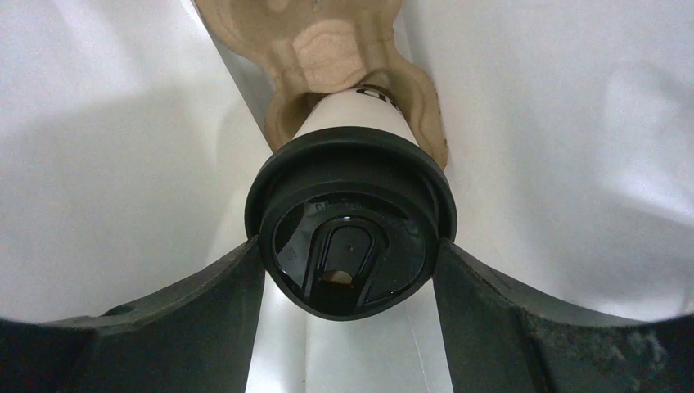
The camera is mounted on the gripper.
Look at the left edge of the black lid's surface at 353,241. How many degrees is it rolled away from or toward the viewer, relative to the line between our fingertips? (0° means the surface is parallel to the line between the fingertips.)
away by 1°
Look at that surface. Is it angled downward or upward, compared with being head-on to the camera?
down
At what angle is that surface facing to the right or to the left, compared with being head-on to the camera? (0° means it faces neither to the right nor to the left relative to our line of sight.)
left by 1°
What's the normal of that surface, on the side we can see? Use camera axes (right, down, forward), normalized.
x=-0.03, y=0.50, z=-0.87
